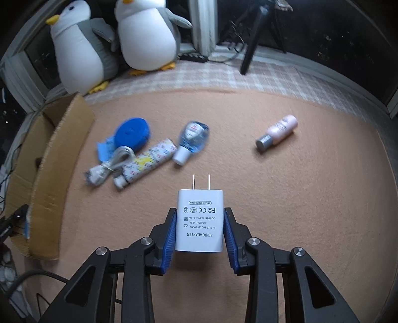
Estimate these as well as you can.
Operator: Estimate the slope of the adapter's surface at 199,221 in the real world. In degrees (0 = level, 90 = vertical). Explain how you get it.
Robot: Normal (right, down, forward): [-0.06, -0.41, -0.91]
Up: [-0.06, -0.47, -0.88]
Result: 4°
